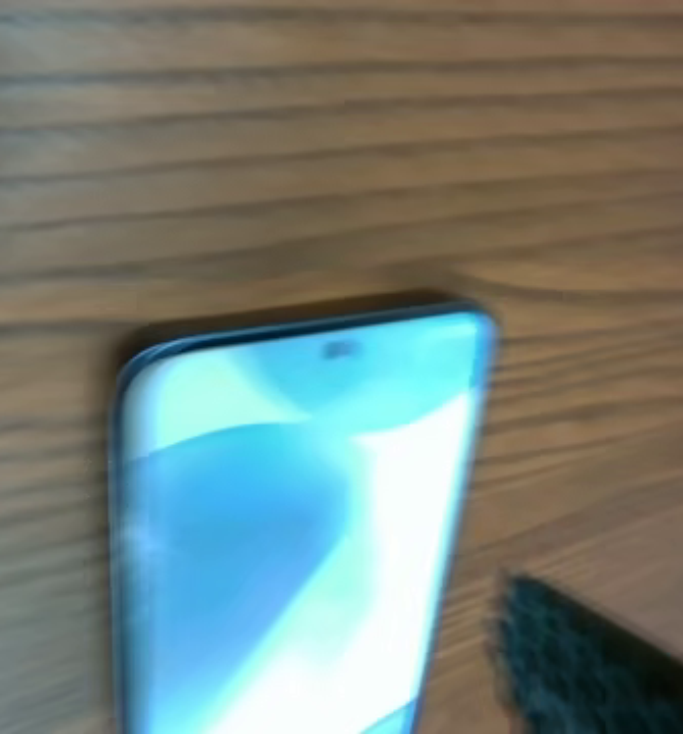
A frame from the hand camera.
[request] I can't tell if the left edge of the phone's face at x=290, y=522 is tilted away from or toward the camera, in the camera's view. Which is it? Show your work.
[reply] Normal (right, down, forward): (0.59, 0.34, -0.73)
Result: toward
